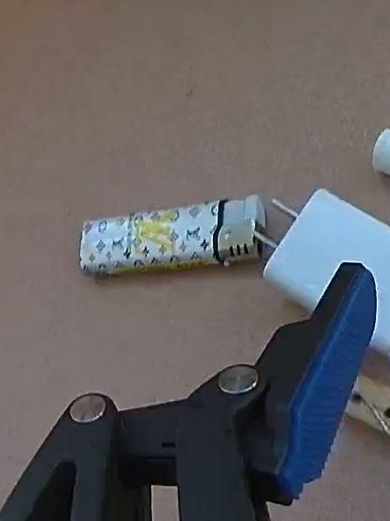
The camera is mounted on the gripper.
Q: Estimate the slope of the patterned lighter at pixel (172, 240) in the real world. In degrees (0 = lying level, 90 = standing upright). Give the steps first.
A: Ends: right (267, 229); left (77, 248)
Axis, left to right (right, down, forward): [0.88, -0.10, -0.46]
Up: [-0.48, -0.31, -0.82]
Result: 1°
